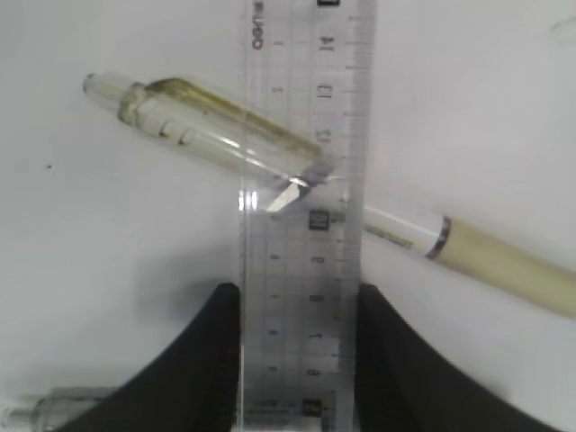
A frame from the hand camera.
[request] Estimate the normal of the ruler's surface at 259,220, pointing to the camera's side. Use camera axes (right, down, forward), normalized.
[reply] x=-0.14, y=0.20, z=-0.97
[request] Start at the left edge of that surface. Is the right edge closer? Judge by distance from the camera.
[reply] yes
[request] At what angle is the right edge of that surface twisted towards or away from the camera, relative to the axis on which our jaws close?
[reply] towards by 8°
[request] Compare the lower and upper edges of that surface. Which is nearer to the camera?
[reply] upper
